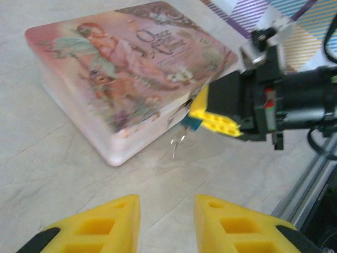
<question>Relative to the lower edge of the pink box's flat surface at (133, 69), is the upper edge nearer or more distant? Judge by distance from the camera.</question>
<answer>More distant</answer>
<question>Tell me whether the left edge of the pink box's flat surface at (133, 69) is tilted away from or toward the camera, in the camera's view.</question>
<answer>Toward the camera</answer>
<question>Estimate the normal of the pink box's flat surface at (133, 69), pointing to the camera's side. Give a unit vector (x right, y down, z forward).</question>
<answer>[0.26, -0.55, -0.79]</answer>
